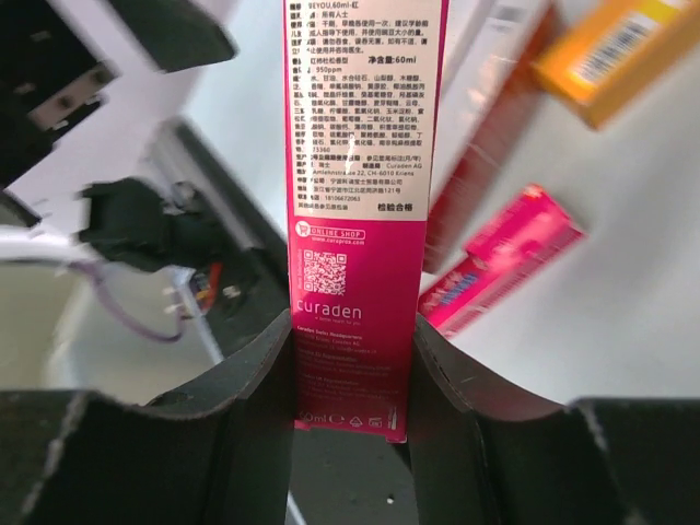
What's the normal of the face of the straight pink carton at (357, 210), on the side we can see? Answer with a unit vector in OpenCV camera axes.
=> x=-0.11, y=0.33, z=-0.94
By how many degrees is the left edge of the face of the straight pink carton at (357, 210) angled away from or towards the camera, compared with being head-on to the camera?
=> Away by 5 degrees
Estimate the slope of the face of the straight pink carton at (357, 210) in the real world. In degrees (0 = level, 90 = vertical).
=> 45 degrees
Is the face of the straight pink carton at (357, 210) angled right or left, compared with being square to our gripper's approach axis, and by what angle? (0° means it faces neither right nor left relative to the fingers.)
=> Left by 6 degrees
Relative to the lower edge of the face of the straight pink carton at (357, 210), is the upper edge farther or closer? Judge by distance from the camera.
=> Closer
